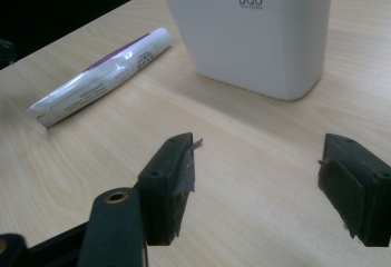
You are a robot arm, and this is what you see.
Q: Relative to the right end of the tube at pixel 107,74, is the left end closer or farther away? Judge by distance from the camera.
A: closer
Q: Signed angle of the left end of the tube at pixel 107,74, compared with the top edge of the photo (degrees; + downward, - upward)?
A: 32
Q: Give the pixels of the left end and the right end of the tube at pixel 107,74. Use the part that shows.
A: 34,120 and 170,35
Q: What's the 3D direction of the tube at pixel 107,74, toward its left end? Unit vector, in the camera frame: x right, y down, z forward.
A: [-0.67, 0.65, -0.36]
